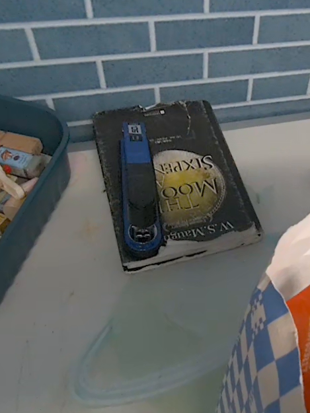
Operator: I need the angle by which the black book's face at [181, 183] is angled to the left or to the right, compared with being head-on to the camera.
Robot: 1 degree to the left
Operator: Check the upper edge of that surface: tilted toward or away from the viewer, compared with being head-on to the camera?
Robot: away from the viewer
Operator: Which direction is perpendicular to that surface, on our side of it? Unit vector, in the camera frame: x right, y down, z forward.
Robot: (-0.06, -0.61, -0.79)
